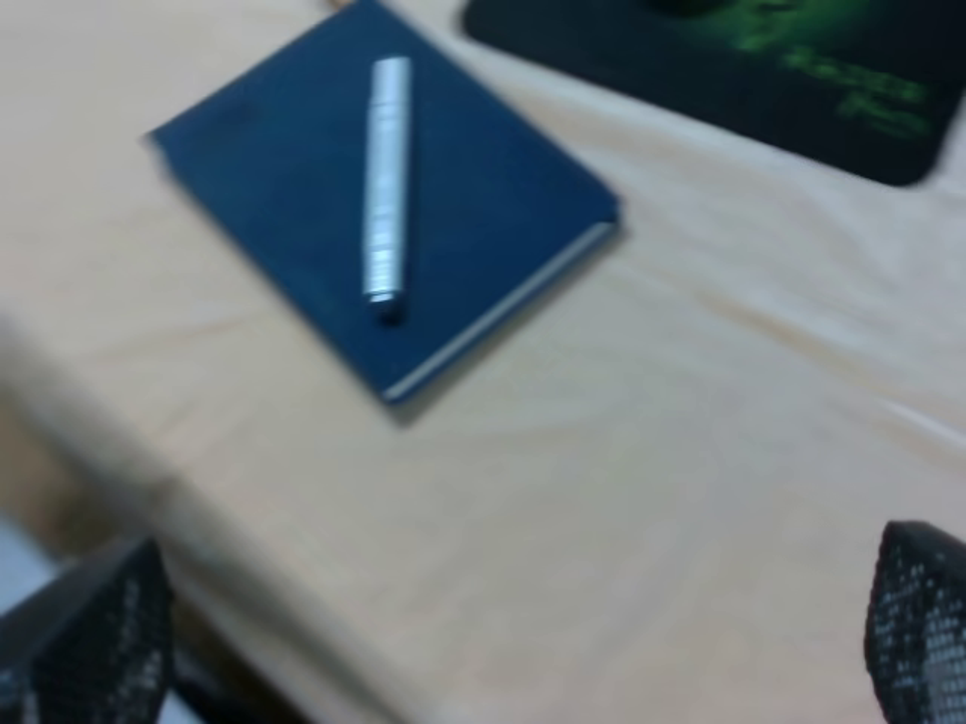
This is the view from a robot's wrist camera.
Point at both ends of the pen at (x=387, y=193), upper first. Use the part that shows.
(x=391, y=56) and (x=382, y=321)

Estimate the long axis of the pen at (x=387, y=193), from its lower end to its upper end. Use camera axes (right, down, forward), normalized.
(-0.02, -0.86, 0.50)

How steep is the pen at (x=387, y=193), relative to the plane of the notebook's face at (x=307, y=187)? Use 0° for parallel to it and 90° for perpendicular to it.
2°

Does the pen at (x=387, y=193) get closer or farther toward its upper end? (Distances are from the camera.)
farther

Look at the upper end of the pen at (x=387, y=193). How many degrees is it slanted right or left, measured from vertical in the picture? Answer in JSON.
{"direction": "right", "degrees": 2}

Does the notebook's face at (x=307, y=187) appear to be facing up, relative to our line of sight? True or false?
true

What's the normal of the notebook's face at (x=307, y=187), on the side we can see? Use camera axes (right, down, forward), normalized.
(-0.06, -0.46, -0.88)

